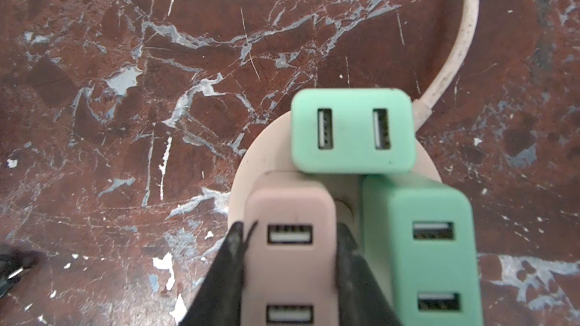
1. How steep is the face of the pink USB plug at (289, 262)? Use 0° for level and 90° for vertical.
3°
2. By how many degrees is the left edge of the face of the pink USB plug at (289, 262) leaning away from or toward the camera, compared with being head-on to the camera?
Toward the camera by 1°
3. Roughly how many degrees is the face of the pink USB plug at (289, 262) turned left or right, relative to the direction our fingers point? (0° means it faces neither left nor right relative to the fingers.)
Left by 1°
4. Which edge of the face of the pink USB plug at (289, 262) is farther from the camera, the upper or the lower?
The lower edge
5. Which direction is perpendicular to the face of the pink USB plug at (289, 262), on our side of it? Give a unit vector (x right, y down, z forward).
(0.01, 0.09, -1.00)
